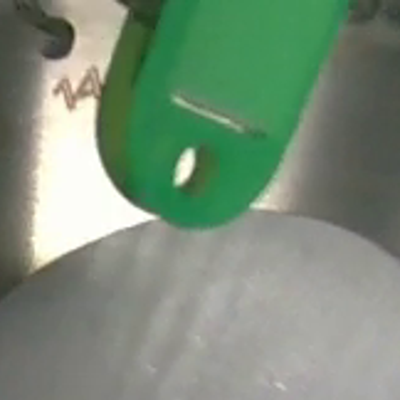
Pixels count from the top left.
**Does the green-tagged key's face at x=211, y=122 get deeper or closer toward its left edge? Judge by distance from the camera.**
closer

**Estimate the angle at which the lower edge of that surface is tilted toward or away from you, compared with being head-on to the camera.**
away by 6 degrees

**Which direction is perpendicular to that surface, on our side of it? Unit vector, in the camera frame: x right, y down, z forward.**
x=0.32, y=0.17, z=-0.93

